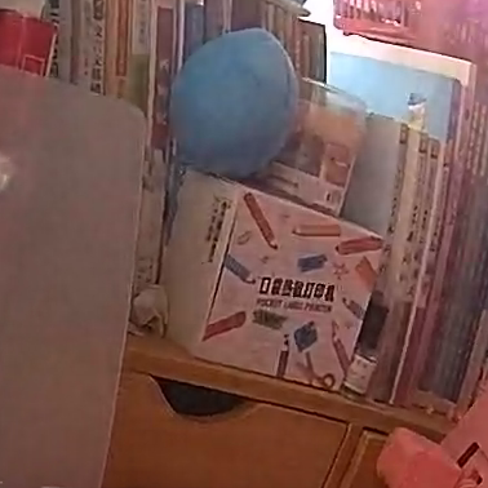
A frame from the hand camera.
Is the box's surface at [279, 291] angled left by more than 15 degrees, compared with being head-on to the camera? No
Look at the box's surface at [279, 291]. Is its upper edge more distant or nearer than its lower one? Nearer
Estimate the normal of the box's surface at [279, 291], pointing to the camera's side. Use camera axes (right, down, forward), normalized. [0.56, 0.22, -0.80]
